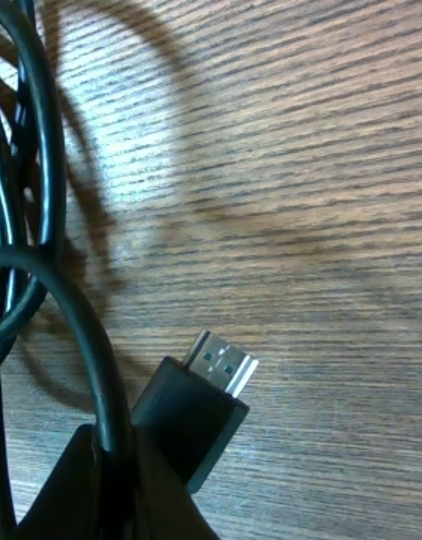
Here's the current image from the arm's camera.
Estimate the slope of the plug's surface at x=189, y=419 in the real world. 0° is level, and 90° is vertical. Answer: 27°
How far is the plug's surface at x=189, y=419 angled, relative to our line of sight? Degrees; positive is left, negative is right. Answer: 8
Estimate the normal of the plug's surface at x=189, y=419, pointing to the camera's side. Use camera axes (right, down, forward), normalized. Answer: (-0.09, -0.12, -0.99)
